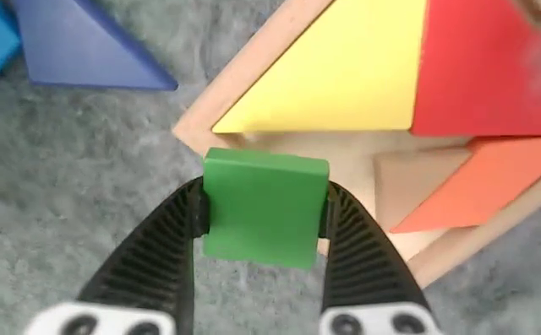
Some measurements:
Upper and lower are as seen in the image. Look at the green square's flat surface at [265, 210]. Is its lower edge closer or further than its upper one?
further
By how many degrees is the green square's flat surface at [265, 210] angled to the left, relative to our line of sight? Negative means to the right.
9
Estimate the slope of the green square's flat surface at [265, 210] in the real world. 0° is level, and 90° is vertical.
6 degrees
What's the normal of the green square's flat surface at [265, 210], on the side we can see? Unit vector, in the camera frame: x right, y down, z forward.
x=-0.11, y=0.46, z=-0.88
